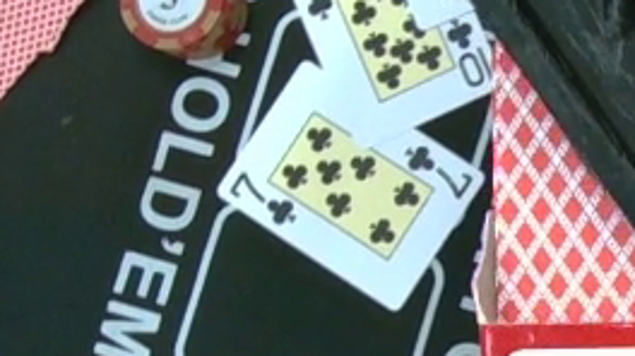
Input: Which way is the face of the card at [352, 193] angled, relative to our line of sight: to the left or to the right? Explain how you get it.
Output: Normal (right, down, forward): [-0.46, -0.24, -0.85]
Result: to the left
